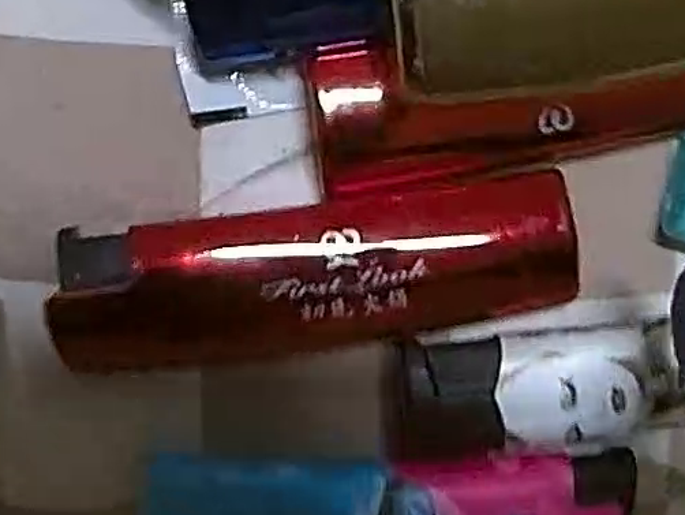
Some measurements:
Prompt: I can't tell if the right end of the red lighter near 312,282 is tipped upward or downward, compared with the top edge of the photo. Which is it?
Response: up

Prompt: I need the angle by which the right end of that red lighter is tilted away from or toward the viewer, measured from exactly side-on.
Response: 4° away

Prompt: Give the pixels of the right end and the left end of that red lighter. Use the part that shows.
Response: 574,227 and 46,318

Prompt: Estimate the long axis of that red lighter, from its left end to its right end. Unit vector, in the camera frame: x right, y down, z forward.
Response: [0.98, -0.18, 0.10]

